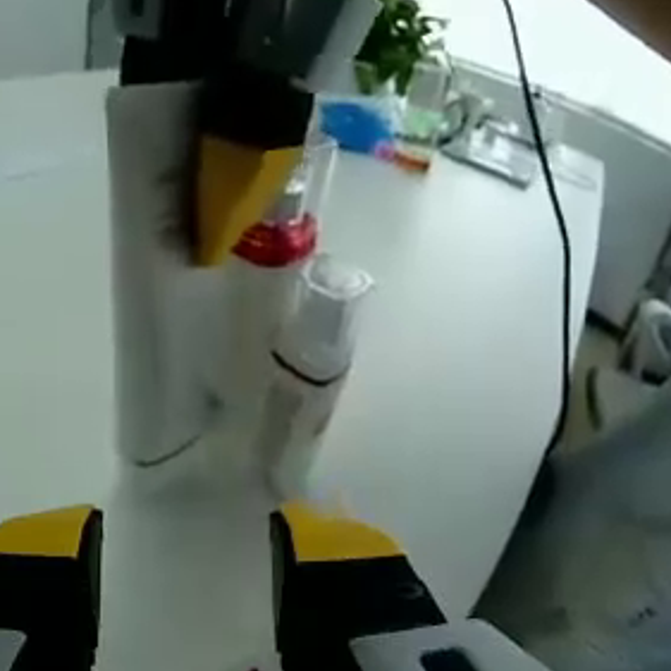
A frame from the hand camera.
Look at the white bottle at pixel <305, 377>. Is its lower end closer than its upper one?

no

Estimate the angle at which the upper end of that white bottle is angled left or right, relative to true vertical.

left by 3°

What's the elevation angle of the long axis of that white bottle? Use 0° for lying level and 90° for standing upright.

87°

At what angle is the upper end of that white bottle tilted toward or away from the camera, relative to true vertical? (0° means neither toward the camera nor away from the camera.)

0°

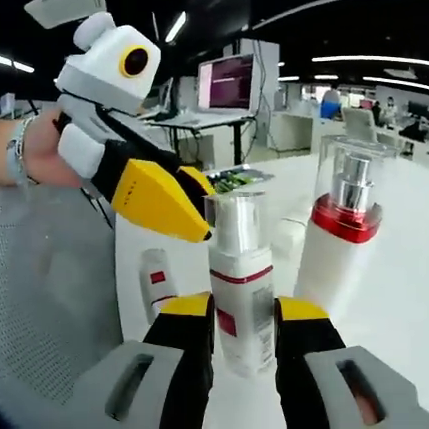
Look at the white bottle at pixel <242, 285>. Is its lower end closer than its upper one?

no

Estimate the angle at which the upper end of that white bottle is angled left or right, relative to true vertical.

left by 5°

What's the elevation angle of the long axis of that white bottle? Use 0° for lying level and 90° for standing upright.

68°

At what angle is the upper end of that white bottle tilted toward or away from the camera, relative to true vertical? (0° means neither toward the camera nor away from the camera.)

away from the camera by 22°

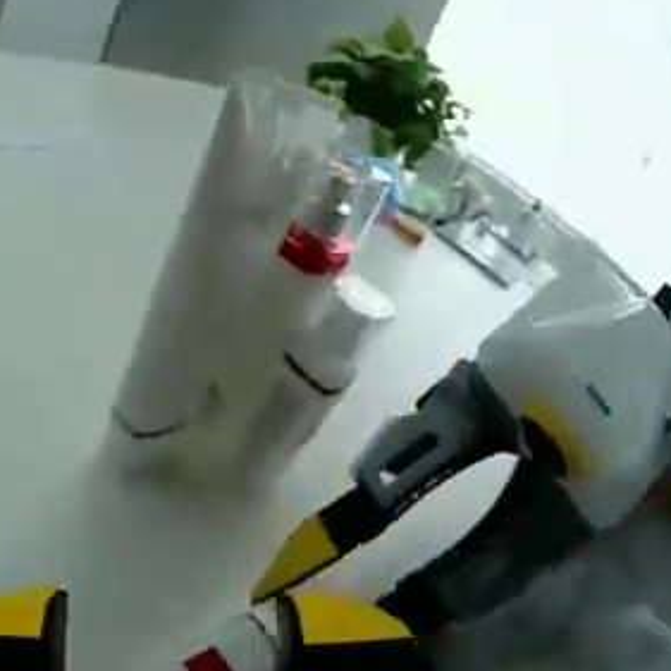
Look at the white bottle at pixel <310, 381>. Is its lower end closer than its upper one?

no

